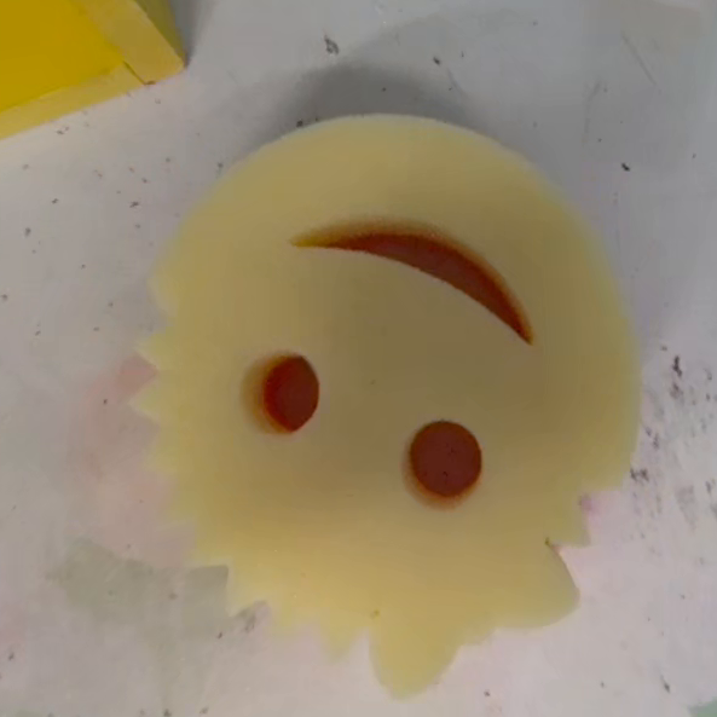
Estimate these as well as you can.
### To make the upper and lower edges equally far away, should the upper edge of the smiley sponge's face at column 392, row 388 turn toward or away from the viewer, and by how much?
0°

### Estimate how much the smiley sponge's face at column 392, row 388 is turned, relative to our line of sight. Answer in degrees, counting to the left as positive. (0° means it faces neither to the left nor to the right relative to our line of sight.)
6

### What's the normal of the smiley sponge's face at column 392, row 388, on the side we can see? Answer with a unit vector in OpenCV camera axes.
(-0.14, -0.03, -0.99)

